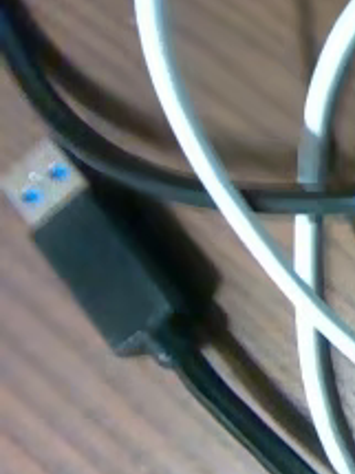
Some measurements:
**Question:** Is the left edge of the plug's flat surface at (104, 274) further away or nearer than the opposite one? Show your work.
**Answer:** Normal (right, down, forward): (-0.78, -0.04, -0.62)
Result: Further away.

